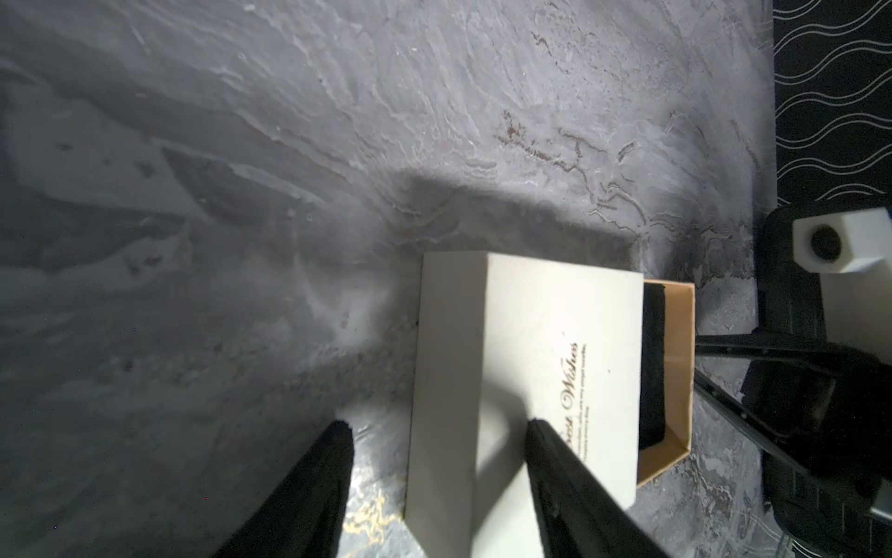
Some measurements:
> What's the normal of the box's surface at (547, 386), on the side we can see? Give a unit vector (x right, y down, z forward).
x=0.56, y=0.03, z=-0.83
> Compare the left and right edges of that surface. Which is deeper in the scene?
right
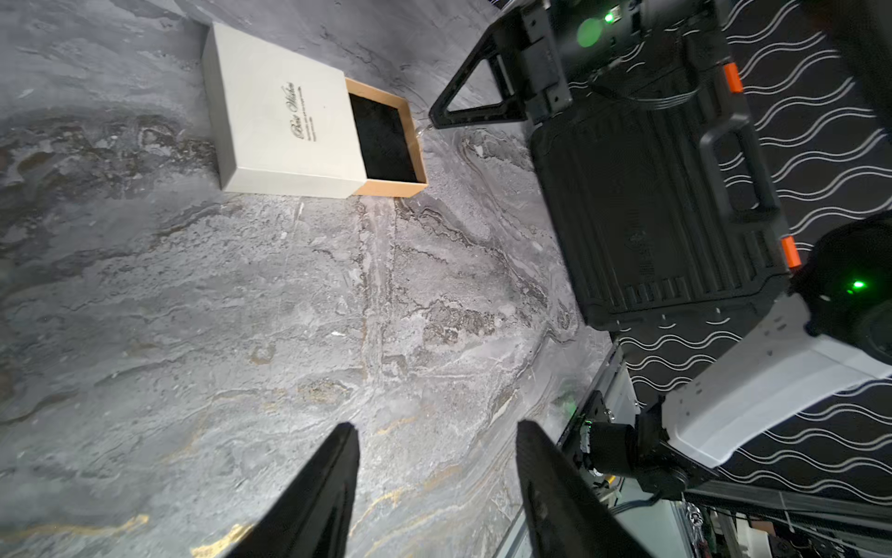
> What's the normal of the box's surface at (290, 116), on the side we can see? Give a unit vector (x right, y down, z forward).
x=0.69, y=-0.22, z=-0.69
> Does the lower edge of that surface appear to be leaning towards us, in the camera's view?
yes
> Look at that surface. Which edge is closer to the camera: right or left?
left
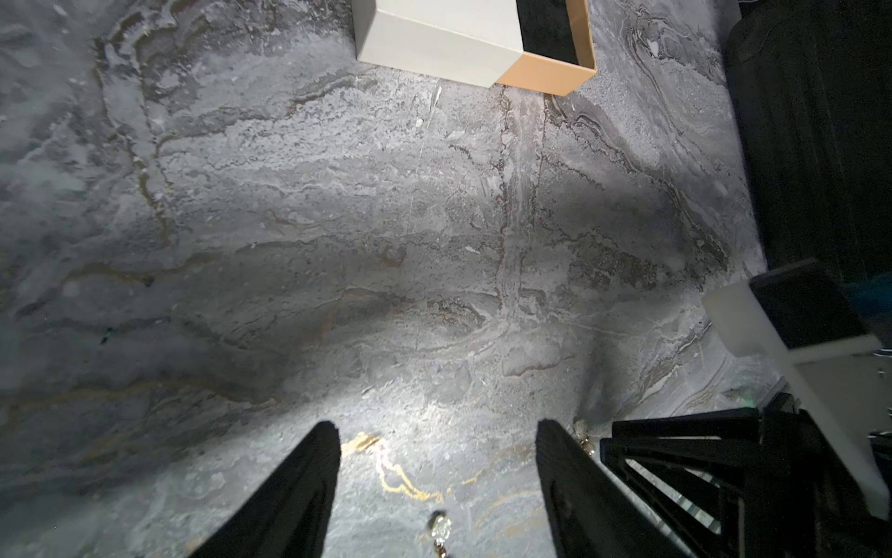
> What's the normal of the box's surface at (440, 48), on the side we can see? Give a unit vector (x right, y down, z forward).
x=0.11, y=0.99, z=0.01
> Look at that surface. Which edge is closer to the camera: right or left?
left
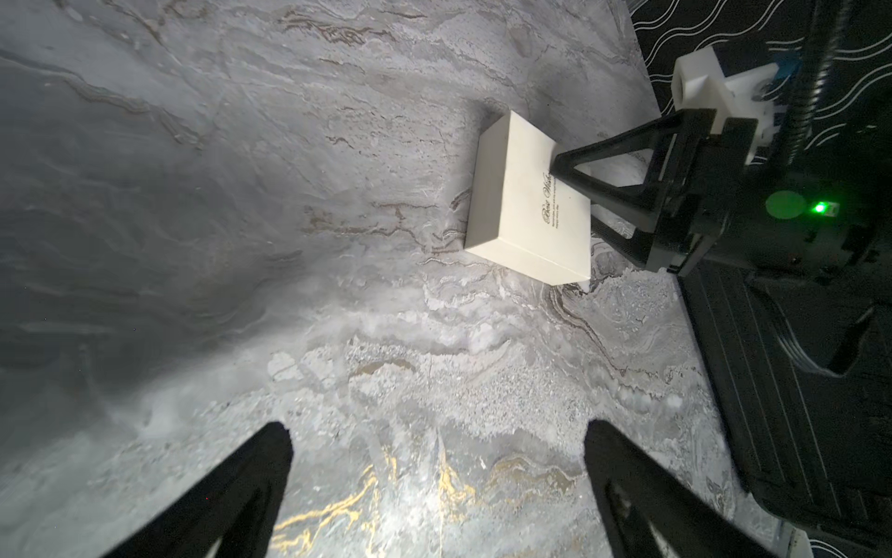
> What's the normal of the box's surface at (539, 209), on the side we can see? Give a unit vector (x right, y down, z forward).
x=0.54, y=-0.16, z=-0.83
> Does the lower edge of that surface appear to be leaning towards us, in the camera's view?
yes
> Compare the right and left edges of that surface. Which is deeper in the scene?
right
